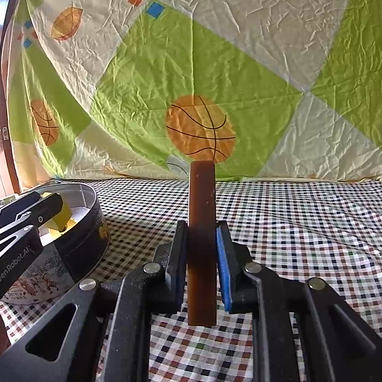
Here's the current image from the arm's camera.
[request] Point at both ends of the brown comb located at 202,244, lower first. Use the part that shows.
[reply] 201,326 and 202,161
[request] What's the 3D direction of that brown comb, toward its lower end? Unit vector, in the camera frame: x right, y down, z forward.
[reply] (-0.03, 0.94, -0.35)
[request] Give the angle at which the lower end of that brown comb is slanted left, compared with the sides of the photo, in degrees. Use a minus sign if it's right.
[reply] 1
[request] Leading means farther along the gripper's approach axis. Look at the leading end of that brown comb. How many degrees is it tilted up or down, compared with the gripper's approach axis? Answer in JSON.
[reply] {"direction": "up", "degrees": 50}
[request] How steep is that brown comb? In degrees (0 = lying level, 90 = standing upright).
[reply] 46°
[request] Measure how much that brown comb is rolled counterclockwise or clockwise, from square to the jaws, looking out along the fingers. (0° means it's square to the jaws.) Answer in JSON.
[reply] {"direction": "clockwise", "degrees": 1}
